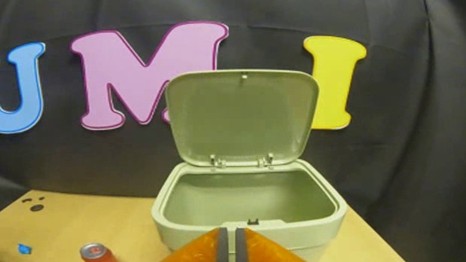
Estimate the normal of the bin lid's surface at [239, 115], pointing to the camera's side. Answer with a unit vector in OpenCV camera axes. [0.09, 0.39, -0.92]
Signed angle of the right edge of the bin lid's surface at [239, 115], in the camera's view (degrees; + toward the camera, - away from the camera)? -7
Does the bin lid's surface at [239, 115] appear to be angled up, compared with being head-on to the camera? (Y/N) N
